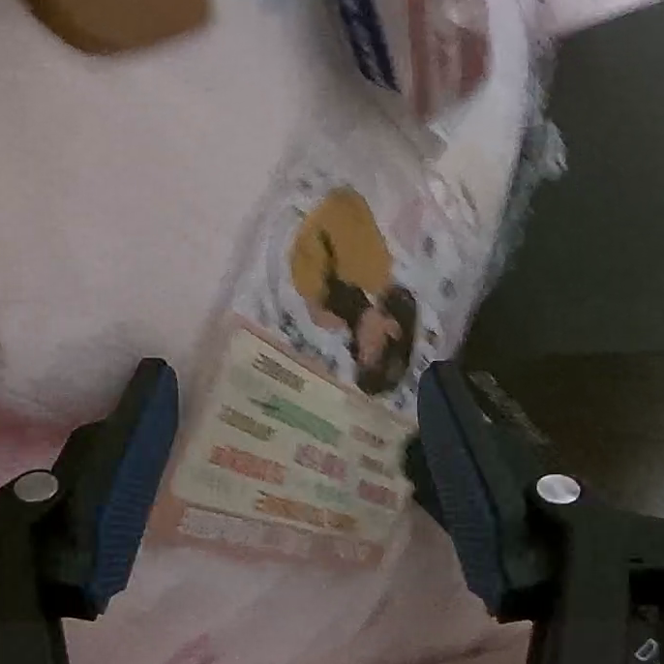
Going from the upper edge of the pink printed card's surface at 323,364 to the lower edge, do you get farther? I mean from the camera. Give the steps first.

Normal (right, down, forward): x=0.77, y=0.11, z=-0.63
Result: yes

